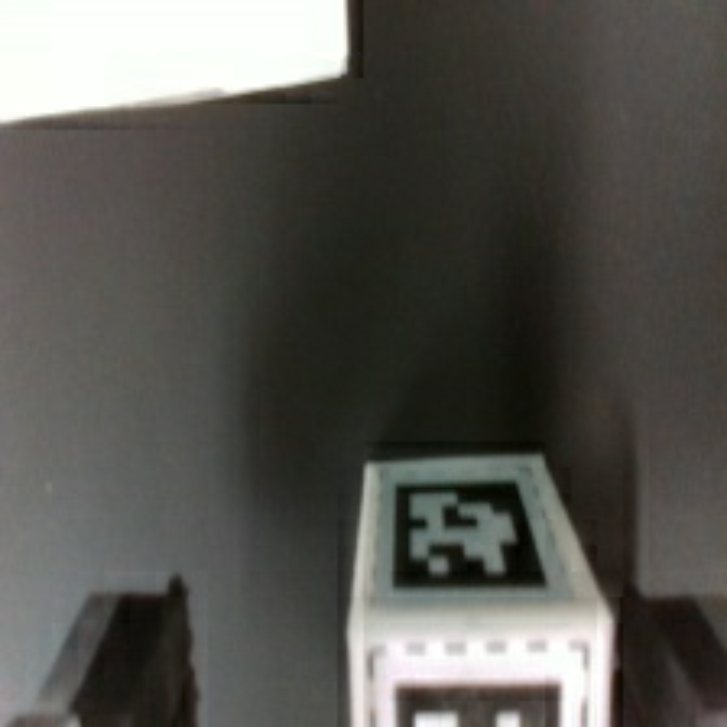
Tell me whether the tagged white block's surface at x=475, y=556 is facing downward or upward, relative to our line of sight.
upward
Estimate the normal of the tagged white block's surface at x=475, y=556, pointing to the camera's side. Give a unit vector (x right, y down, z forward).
(-0.06, -0.97, -0.25)
